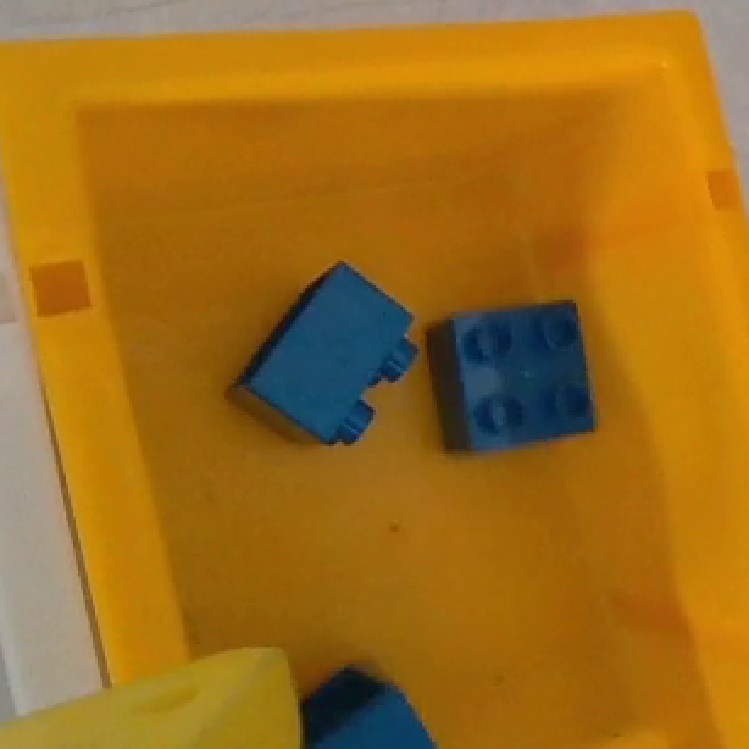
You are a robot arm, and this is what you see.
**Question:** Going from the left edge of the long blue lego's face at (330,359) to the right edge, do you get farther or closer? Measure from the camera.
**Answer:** Farther.

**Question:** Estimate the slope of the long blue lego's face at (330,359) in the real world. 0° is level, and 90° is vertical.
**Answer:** 1 deg.

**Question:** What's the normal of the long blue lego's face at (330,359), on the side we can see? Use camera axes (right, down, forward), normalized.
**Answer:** (0.25, -0.07, -0.97)

